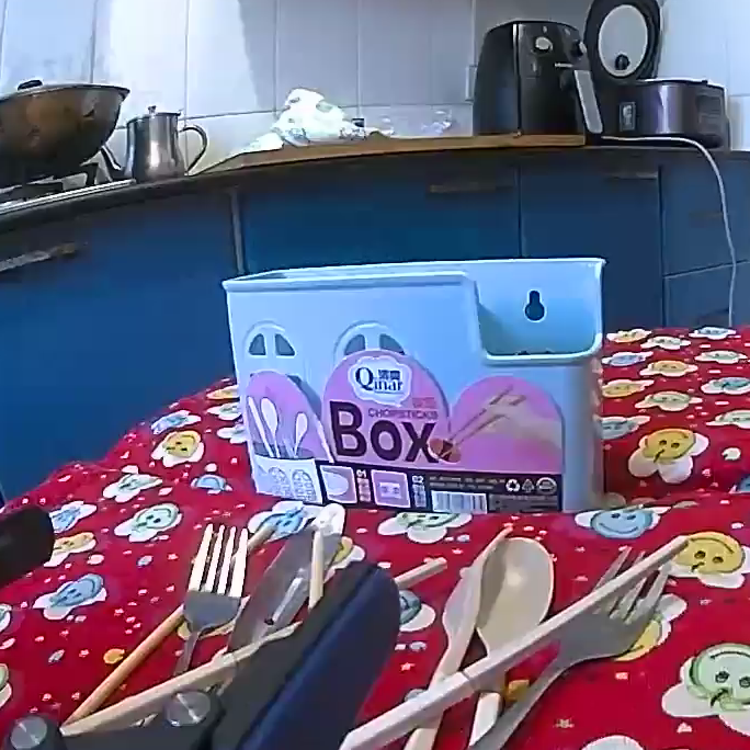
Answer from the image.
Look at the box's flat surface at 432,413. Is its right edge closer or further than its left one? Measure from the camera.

Closer.

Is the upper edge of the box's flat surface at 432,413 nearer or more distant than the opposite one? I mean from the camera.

Nearer.

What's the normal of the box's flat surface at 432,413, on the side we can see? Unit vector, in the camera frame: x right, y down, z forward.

[-0.37, 0.25, -0.89]

